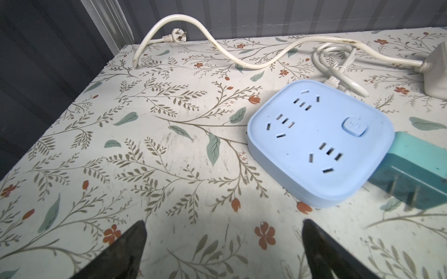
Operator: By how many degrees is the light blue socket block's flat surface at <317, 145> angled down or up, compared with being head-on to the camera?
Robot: Up by 33°.
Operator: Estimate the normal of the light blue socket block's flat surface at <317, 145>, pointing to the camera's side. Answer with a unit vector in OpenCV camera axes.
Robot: x=-0.13, y=-0.54, z=-0.83
